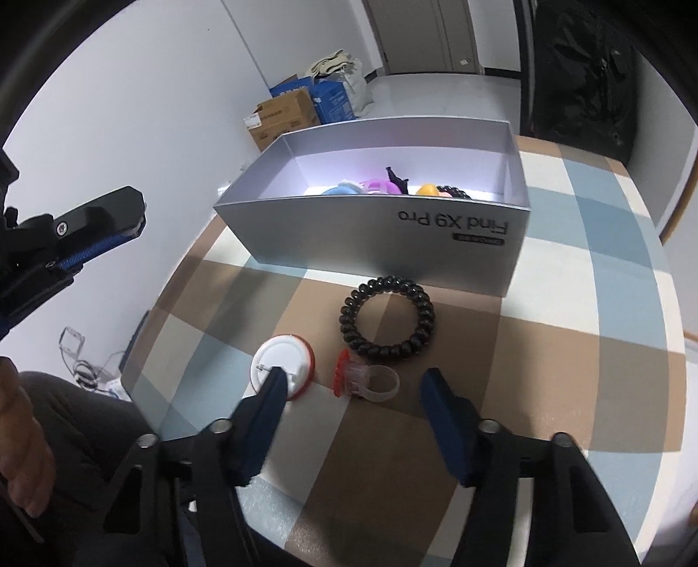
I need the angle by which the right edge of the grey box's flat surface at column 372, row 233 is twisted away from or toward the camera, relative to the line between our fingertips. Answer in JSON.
{"direction": "toward", "degrees": 20}
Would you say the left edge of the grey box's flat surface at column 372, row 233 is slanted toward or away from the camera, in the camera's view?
away
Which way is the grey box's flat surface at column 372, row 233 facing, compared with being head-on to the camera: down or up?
down
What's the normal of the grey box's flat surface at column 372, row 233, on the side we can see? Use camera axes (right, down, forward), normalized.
x=-0.35, y=0.81, z=-0.47
